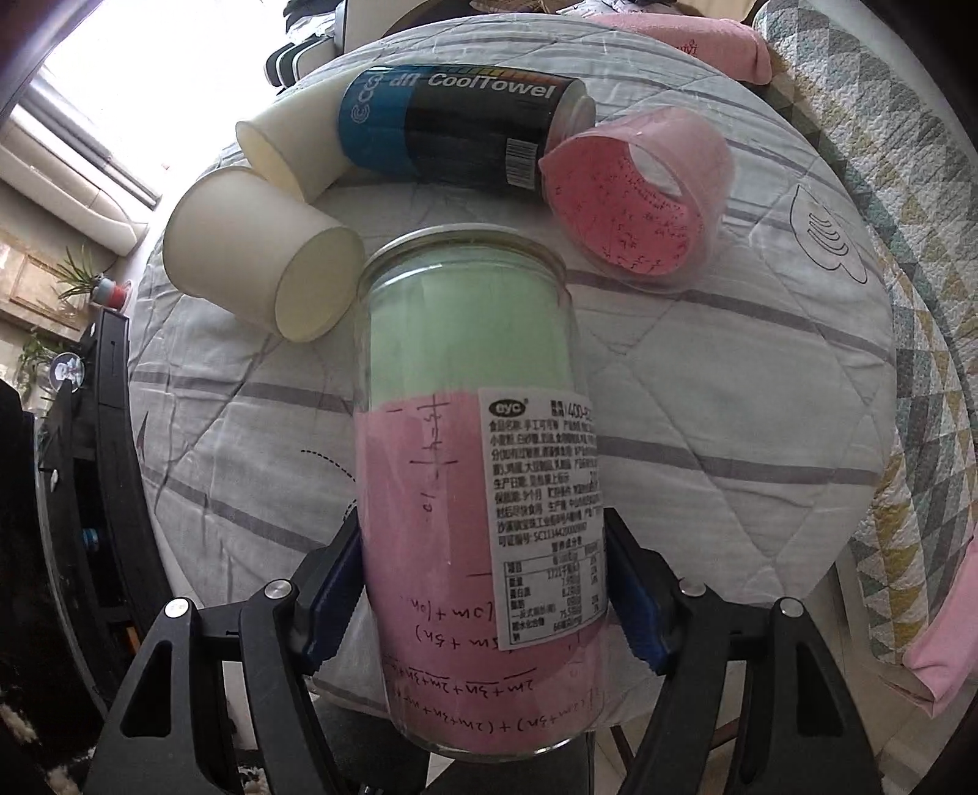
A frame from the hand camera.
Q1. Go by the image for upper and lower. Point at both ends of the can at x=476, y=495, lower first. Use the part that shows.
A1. x=491, y=761 and x=464, y=225

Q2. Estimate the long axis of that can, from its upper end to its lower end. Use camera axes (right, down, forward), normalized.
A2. (0.06, 0.96, -0.27)

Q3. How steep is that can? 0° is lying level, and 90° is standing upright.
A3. 2°

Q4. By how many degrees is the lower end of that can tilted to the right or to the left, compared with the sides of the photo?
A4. 3° right

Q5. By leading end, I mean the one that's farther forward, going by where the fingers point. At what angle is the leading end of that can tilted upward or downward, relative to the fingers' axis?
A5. 63° up

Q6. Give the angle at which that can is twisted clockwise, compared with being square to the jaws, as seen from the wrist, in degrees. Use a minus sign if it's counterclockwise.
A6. -3

